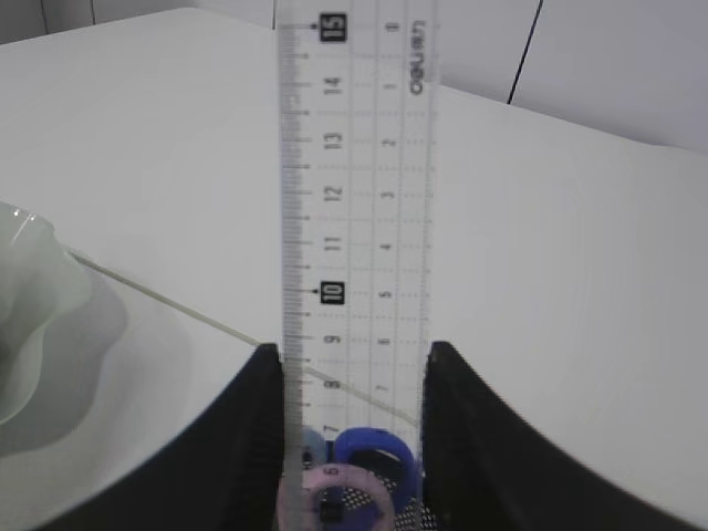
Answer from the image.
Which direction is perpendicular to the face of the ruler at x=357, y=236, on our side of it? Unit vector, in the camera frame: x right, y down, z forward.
x=-0.02, y=0.23, z=-0.97

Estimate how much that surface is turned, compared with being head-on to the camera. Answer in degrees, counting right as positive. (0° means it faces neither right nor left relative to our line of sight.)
-1

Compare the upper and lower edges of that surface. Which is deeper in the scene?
the lower edge

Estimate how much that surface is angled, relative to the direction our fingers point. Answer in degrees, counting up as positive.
13

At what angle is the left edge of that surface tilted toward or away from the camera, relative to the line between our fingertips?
away from the camera by 3 degrees

